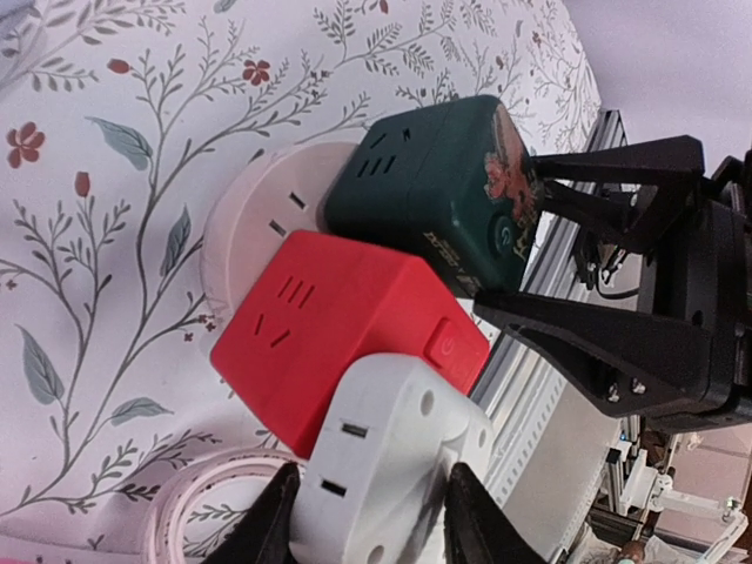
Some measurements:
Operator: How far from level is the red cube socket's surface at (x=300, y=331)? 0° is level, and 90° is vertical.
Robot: 82 degrees
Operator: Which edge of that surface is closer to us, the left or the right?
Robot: right
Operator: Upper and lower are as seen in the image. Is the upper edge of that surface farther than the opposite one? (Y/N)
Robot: Y
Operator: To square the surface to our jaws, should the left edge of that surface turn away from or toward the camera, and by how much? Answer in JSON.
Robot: {"turn": "toward", "degrees": 33}
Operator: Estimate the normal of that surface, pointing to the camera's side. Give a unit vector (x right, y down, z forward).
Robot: (-0.54, -0.50, -0.68)
